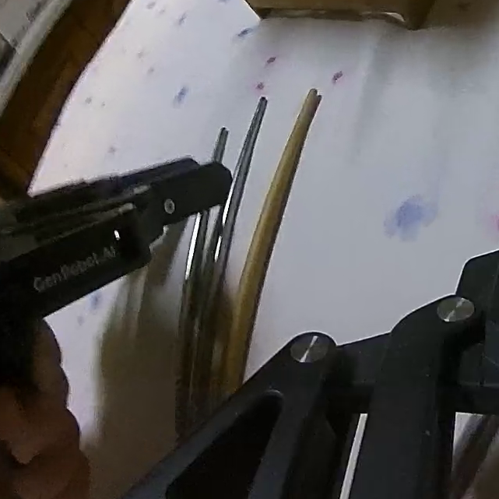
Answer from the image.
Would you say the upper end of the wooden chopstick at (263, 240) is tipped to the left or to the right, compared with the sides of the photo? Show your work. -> Ends: upper (316, 90); lower (229, 393)
Result: to the right
